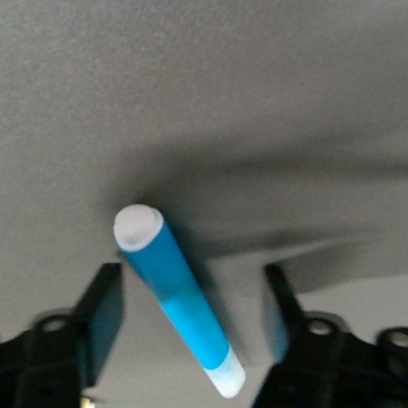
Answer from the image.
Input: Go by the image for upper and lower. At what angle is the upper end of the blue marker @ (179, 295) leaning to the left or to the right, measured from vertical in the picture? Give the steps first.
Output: Ends: upper (128, 206); lower (236, 394)
Result: 30° left
